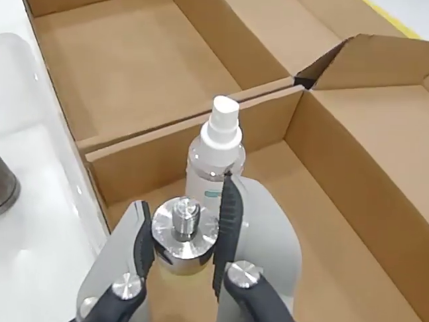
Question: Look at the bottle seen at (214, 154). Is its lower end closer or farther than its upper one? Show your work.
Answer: Ends: lower (196, 208); upper (232, 98)
Axis, upper to lower (right, down, forward): x=-0.24, y=0.72, z=0.65
Result: farther

